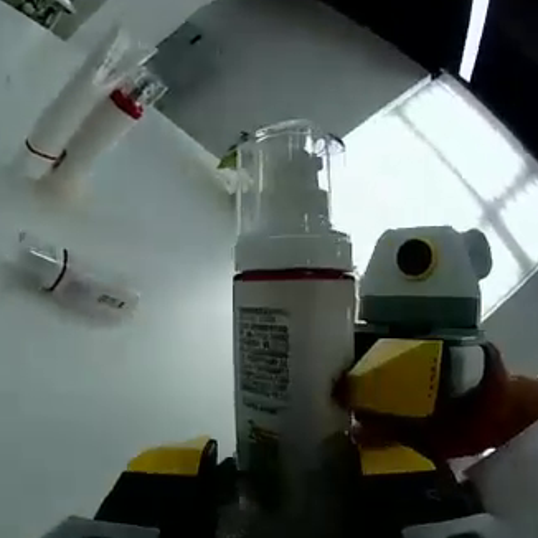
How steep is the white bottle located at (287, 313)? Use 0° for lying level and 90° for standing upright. 35 deg
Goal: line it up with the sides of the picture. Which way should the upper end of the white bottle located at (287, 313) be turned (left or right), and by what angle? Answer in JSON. {"turn": "right", "degrees": 2}
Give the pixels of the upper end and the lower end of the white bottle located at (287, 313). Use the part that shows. (279, 121) and (293, 504)
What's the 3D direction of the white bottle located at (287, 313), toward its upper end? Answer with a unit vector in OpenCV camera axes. x=-0.03, y=-0.99, z=0.11
